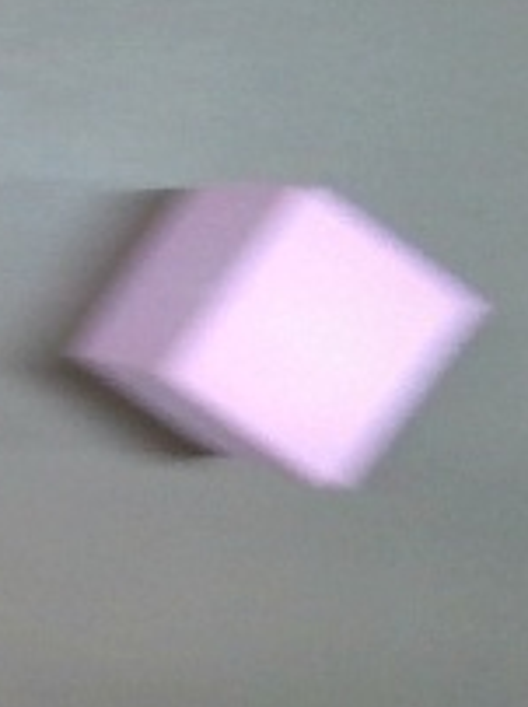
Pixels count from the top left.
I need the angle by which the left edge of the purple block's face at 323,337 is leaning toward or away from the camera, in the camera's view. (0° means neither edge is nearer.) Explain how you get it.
Normal (right, down, forward): x=0.48, y=0.11, z=-0.87
Result: toward the camera by 31°
